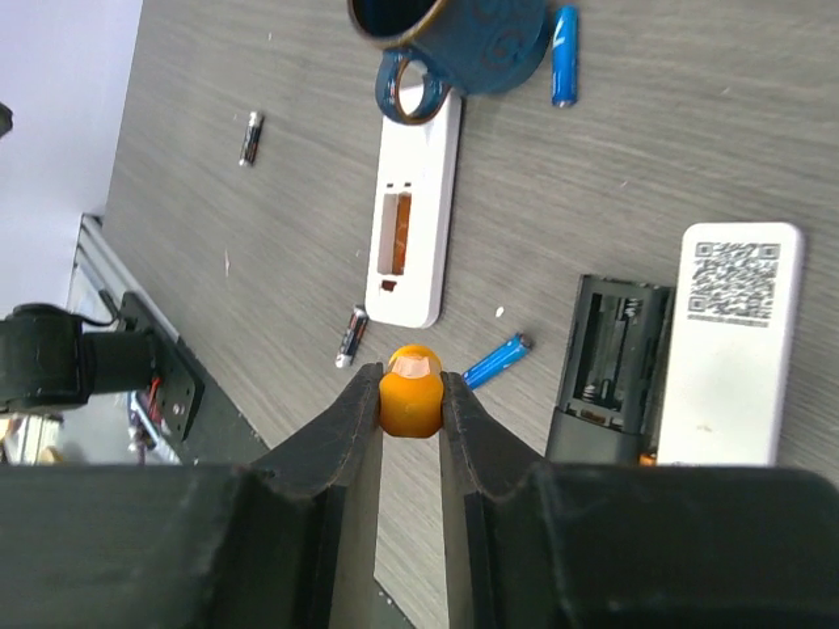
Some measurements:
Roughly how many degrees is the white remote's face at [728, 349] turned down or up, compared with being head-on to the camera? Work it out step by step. Normal (right, down, forward): [-0.66, -0.01, -0.75]
Result: down by 3 degrees
